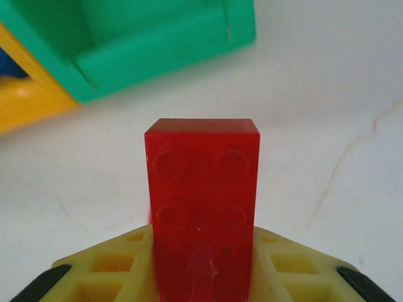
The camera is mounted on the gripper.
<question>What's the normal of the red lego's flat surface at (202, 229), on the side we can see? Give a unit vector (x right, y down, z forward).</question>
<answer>[-0.07, 0.26, -0.96]</answer>
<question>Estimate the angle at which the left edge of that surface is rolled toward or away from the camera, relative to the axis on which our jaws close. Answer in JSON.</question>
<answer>{"direction": "away", "degrees": 4}</answer>
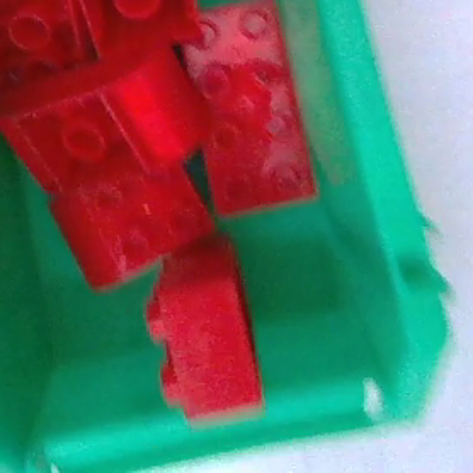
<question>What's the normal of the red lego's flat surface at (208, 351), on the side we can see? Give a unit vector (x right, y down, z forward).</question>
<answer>[0.03, 0.15, -0.99]</answer>
